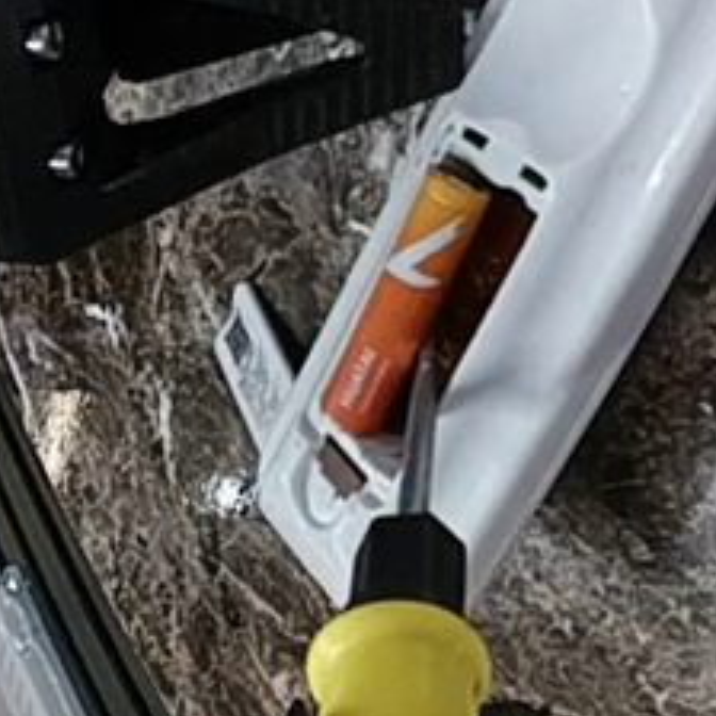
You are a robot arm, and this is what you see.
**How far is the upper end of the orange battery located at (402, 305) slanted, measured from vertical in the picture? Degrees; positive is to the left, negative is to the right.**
-25

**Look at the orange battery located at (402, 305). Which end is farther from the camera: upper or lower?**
the lower end

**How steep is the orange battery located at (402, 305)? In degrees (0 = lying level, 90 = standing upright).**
12°

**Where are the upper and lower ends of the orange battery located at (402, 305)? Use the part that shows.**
(461, 179) and (344, 431)

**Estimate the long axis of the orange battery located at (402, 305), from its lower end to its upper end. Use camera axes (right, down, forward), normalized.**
[0.40, -0.87, -0.29]

